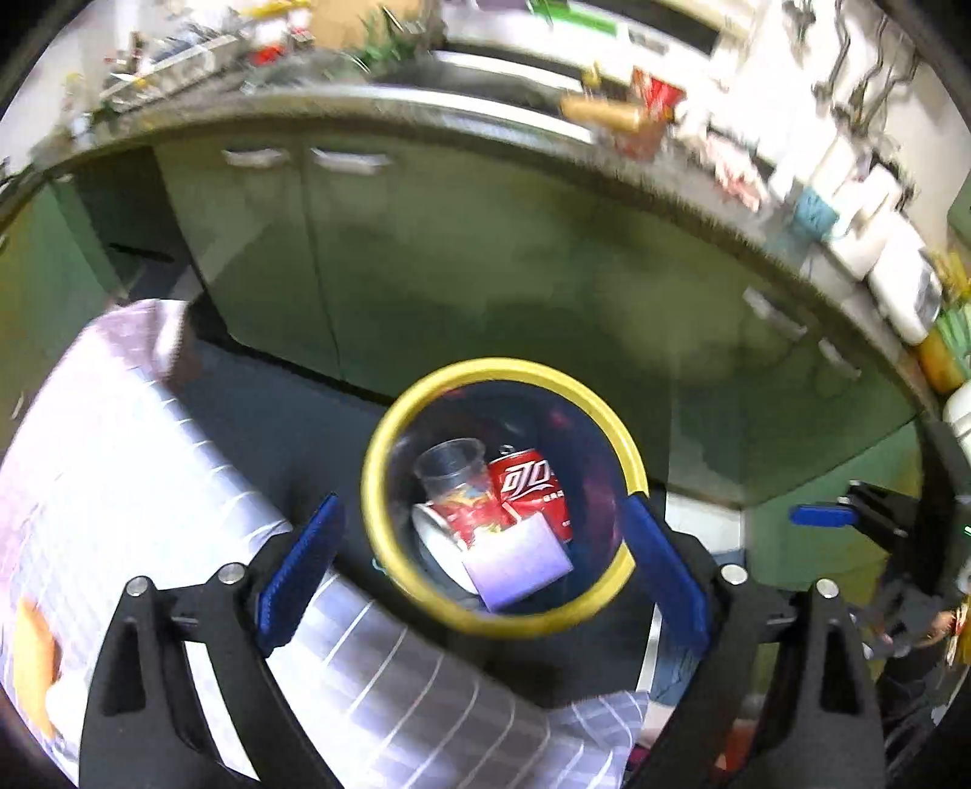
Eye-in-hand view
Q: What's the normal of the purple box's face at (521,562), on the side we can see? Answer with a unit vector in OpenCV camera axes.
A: x=0.01, y=-0.20, z=-0.98
